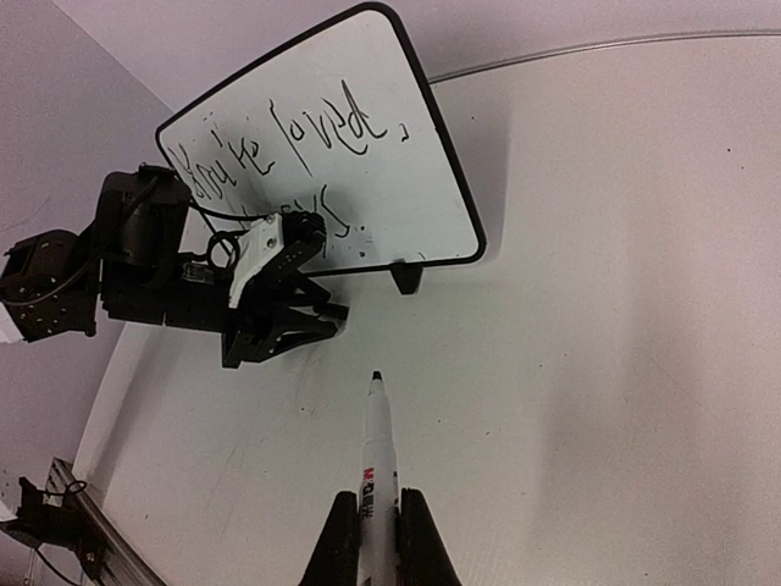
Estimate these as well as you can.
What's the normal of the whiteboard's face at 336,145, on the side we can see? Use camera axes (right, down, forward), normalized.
[-0.39, 0.66, -0.64]
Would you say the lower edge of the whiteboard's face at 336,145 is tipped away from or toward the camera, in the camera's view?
away from the camera
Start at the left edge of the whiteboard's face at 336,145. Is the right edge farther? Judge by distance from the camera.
no
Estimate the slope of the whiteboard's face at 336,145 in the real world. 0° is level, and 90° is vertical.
70°
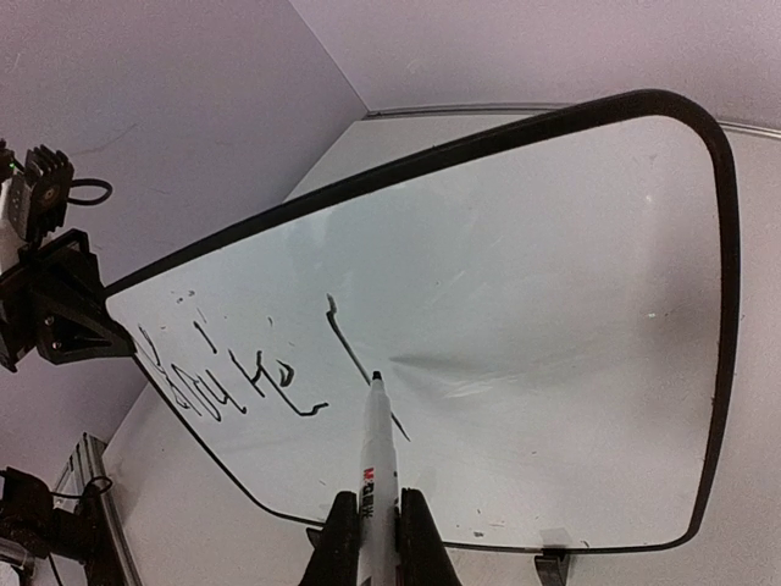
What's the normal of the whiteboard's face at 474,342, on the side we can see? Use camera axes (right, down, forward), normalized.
[-0.36, 0.54, -0.76]
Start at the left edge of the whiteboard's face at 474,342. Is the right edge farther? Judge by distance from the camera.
no
